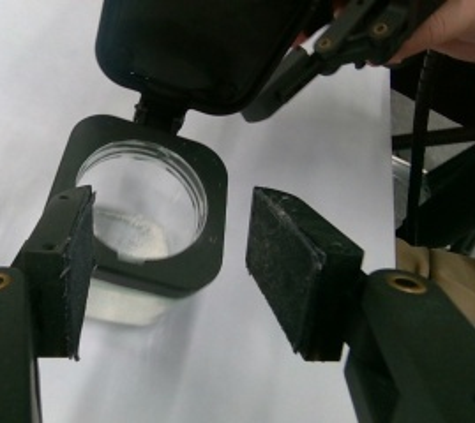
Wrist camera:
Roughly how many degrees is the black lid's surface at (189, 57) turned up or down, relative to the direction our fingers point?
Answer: 39 degrees down.
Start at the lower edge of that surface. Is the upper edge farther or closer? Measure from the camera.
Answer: Closer.
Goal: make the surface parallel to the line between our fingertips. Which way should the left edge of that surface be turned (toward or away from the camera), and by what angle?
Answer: Turn it 12 degrees toward the camera.
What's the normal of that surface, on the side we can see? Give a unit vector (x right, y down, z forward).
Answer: [-0.05, 0.82, -0.57]
